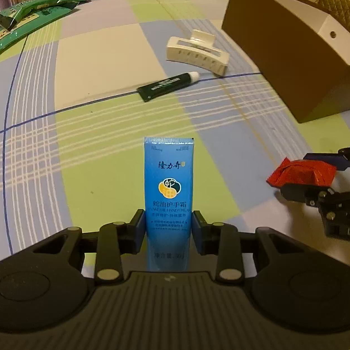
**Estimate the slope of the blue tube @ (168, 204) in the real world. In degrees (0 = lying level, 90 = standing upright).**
31 deg

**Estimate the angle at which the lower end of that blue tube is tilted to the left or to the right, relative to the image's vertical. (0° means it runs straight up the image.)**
1 deg to the right

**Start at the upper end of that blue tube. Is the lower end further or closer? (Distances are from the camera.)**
further

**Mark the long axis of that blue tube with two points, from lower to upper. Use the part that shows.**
(170, 271) and (167, 137)

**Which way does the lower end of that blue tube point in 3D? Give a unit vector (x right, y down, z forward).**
x=0.02, y=0.99, z=0.16

